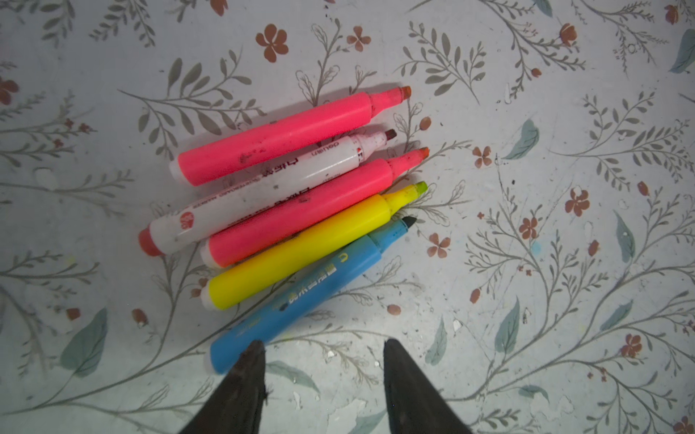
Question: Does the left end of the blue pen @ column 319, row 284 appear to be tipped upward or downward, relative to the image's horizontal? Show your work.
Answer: Ends: left column 206, row 365; right column 413, row 215
Result: Down

